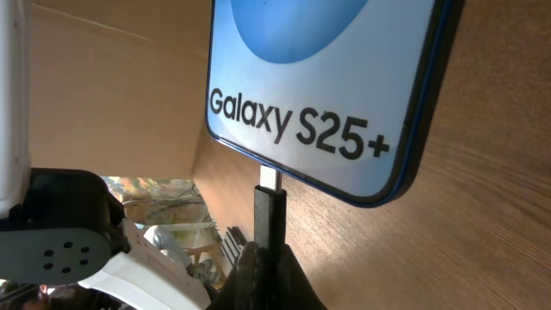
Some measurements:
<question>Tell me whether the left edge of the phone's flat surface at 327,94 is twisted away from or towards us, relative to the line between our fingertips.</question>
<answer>Away.</answer>
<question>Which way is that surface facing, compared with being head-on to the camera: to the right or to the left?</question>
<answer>Left.</answer>
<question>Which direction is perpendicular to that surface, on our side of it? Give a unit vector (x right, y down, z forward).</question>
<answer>[-0.72, 0.06, -0.69]</answer>
